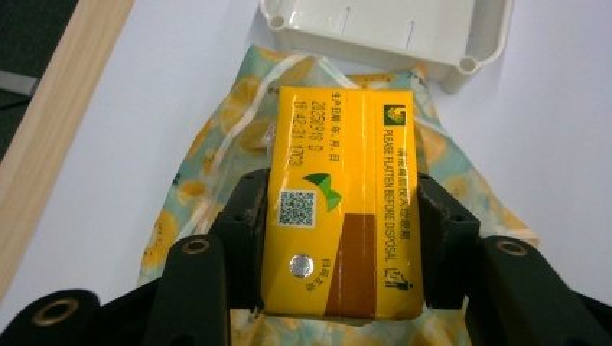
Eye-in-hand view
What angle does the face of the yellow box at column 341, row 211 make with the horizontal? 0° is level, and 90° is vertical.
9 deg
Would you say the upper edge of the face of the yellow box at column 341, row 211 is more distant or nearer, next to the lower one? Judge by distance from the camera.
More distant
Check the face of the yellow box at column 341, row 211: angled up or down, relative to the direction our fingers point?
Up
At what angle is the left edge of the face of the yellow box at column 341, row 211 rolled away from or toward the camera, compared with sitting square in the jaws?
Away by 1 deg
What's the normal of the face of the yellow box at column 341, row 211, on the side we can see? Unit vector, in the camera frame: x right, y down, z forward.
[-0.01, -0.34, -0.94]
